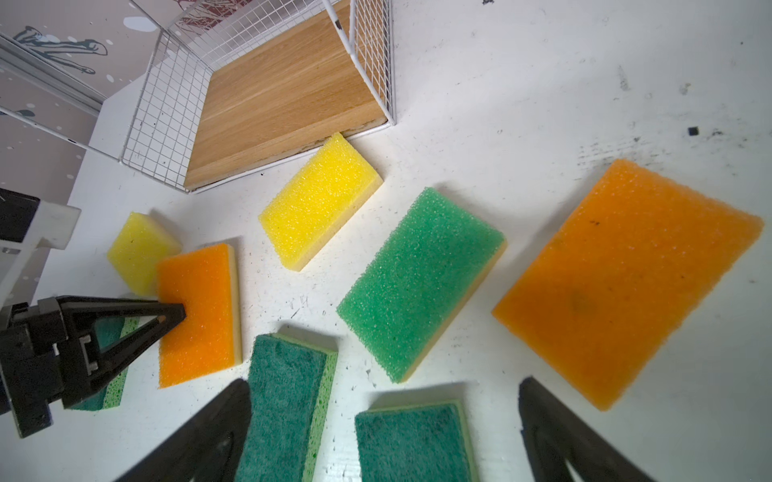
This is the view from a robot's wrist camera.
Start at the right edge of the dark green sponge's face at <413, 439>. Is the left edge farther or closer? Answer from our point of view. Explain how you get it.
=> Normal (right, down, forward): (-0.41, -0.28, -0.87)
Result: Farther.
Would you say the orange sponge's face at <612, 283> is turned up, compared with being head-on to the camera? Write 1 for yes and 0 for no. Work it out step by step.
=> Normal (right, down, forward): (-0.42, -0.29, -0.86)
Result: 1
